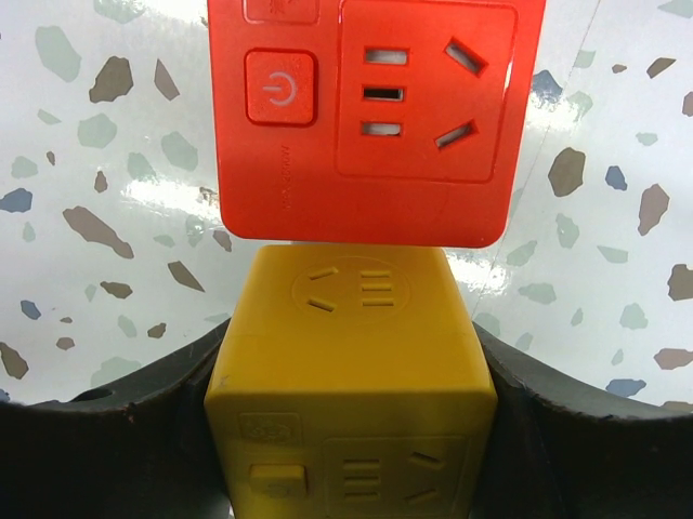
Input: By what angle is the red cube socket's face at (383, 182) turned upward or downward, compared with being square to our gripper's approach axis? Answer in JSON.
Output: {"direction": "up", "degrees": 29}
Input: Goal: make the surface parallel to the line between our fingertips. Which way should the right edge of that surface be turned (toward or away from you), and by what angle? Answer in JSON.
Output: {"turn": "toward", "degrees": 2}
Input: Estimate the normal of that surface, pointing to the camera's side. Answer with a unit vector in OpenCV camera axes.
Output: x=0.01, y=0.34, z=-0.94
